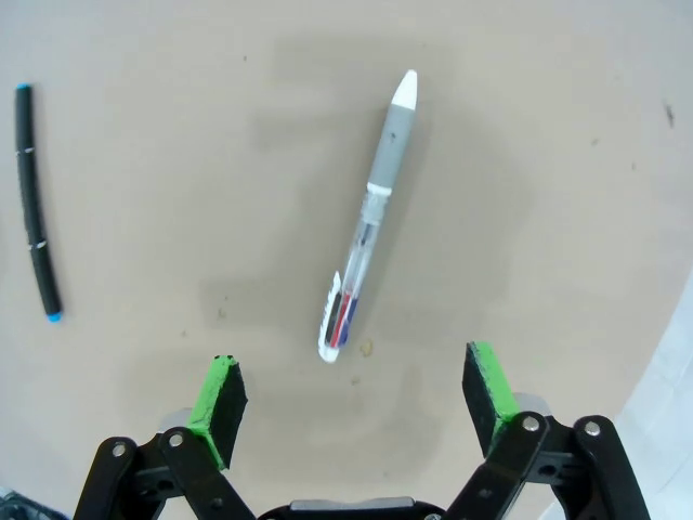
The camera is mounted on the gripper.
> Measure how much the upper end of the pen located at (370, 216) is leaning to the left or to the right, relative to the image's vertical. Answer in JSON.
{"direction": "right", "degrees": 17}
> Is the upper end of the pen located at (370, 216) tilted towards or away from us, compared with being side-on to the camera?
Towards
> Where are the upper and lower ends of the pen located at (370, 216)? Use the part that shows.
(414, 70) and (325, 361)
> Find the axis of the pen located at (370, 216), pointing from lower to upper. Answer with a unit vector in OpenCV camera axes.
[0.27, -0.91, -0.33]
